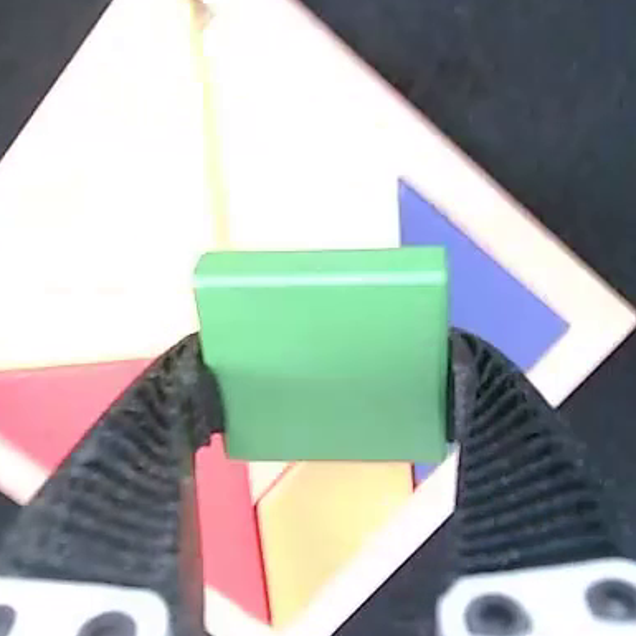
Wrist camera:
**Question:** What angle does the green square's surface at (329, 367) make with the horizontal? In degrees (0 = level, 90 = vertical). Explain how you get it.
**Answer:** Normal (right, down, forward): (-0.13, 0.50, -0.86)
Up: (-0.05, 0.29, -0.96)
Result: 14°

